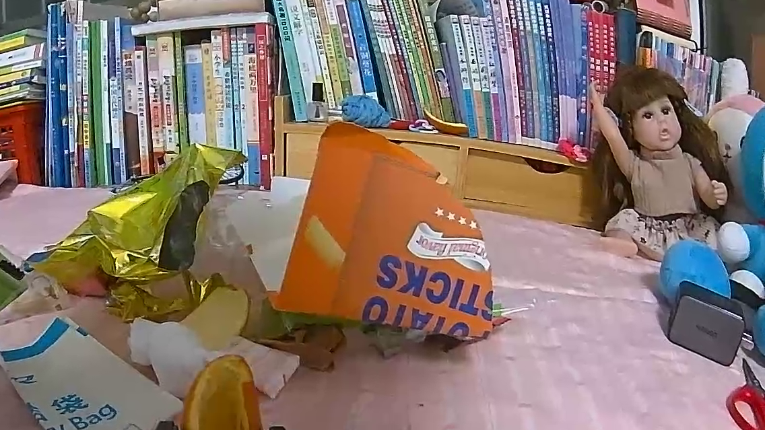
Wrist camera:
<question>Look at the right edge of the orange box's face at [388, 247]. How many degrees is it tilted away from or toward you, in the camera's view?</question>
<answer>away by 17°</answer>
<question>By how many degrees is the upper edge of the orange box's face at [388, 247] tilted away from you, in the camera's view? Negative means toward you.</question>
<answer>-6</answer>
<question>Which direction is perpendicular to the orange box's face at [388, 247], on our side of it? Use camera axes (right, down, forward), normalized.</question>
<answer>[0.27, 0.04, -0.96]</answer>
